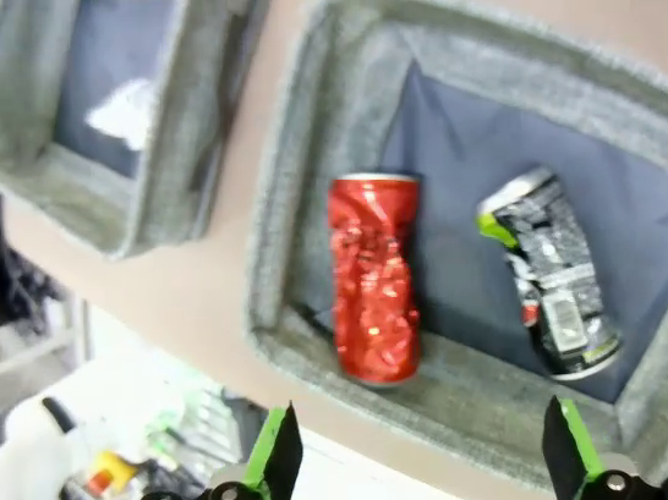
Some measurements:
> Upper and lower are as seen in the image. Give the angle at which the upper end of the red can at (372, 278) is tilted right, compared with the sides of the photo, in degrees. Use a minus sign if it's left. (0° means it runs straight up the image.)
-3
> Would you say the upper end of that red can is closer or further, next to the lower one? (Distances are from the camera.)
closer
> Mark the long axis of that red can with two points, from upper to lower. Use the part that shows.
(367, 173) and (378, 384)
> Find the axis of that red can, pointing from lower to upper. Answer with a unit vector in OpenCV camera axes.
x=-0.07, y=-0.98, z=-0.17
